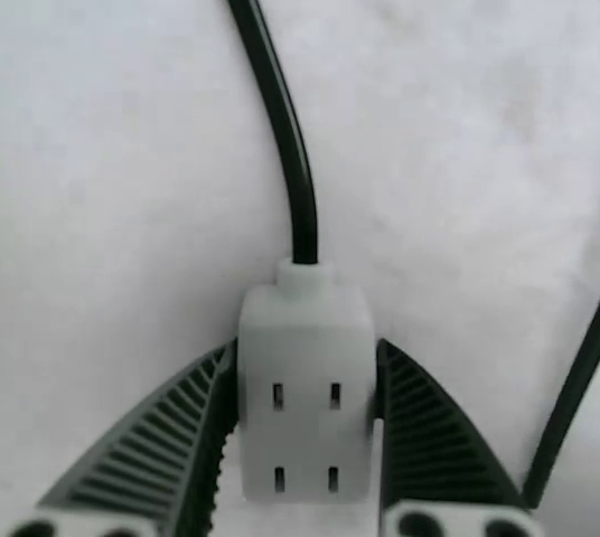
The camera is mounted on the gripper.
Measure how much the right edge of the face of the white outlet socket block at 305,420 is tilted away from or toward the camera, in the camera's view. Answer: 0 degrees.
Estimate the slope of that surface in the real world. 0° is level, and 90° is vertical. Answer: 12 degrees.
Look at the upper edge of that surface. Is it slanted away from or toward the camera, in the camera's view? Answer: Toward.
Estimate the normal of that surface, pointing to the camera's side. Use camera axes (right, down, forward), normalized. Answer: (0.00, 0.30, -0.95)
